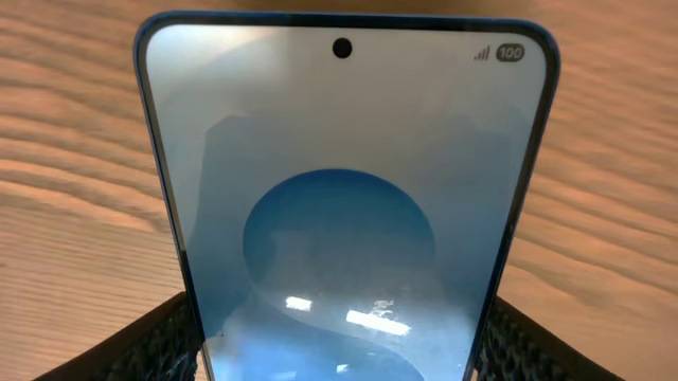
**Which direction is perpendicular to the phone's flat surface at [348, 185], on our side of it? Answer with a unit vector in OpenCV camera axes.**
[-0.04, 0.41, -0.91]

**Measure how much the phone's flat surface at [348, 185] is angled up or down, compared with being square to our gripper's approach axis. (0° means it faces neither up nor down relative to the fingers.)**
up by 2°

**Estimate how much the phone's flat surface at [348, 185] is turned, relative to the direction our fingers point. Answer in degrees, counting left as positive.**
2

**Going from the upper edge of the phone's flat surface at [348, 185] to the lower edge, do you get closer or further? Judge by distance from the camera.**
further

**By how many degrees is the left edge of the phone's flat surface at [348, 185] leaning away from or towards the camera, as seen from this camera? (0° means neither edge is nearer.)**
away by 1°

